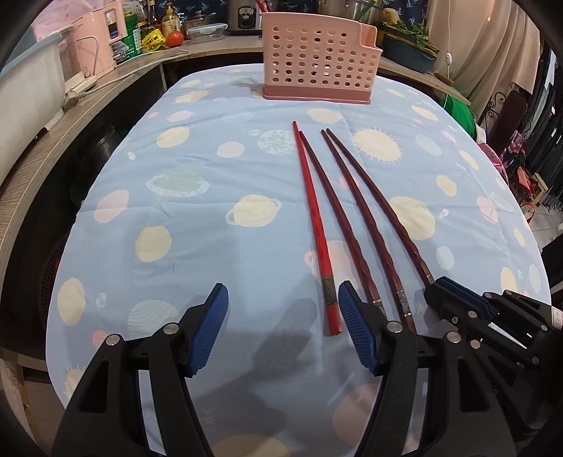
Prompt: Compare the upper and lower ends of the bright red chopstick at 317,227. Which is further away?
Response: Upper

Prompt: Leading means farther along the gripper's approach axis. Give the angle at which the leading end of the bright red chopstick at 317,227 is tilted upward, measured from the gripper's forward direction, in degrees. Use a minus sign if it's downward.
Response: 43

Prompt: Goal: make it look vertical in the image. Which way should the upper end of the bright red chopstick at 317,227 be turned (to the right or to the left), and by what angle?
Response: Turn it 11° right

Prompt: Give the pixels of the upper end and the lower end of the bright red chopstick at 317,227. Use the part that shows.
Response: 293,121 and 335,335

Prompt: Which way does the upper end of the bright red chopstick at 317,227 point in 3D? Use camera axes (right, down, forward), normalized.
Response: (-0.08, -0.85, 0.53)

